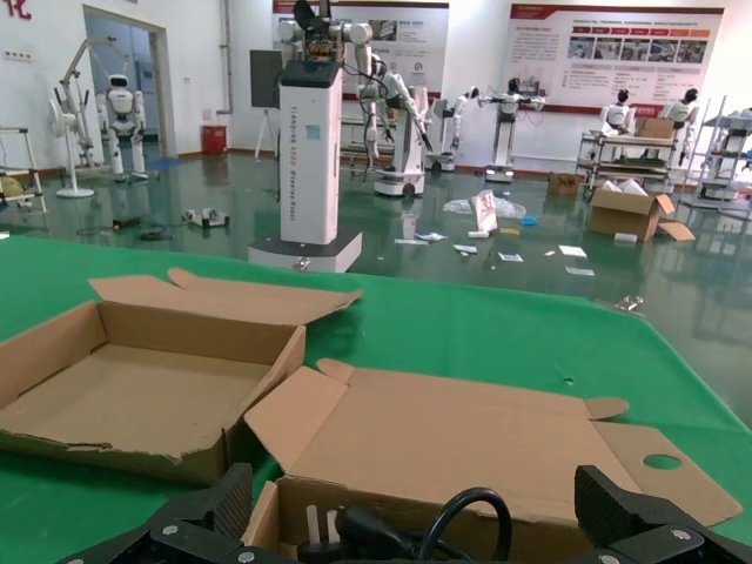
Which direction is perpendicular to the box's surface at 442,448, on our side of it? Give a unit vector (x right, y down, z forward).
x=0.10, y=-0.98, z=-0.14
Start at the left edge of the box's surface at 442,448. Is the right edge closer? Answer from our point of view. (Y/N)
N
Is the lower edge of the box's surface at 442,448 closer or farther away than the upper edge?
closer
